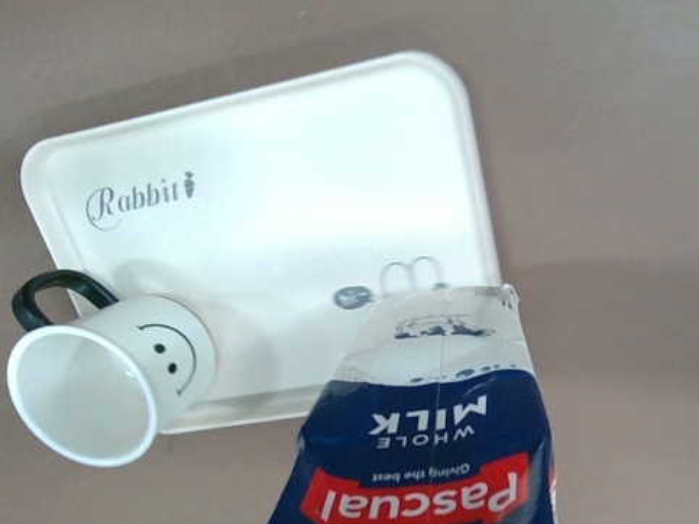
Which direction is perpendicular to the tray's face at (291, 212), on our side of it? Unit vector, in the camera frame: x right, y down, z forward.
(-0.29, 0.23, -0.93)
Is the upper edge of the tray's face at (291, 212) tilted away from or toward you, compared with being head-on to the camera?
Toward me.
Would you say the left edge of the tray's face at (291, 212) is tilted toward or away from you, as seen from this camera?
Away from me.
